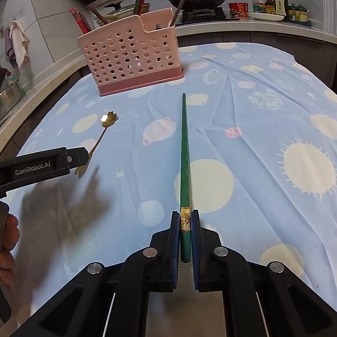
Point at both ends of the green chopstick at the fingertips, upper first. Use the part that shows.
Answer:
<184, 93> and <186, 262>
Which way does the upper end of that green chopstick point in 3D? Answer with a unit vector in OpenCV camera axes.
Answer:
(0.05, -0.73, 0.68)
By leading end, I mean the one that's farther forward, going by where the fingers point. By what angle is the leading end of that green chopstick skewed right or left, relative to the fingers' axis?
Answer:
1 degree left
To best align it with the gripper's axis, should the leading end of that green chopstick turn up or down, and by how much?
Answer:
turn it 34 degrees down
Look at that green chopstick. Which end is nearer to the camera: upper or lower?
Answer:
lower
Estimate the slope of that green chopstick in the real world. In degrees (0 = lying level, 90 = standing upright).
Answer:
4 degrees
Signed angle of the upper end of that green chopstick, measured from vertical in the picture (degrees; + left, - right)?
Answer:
1
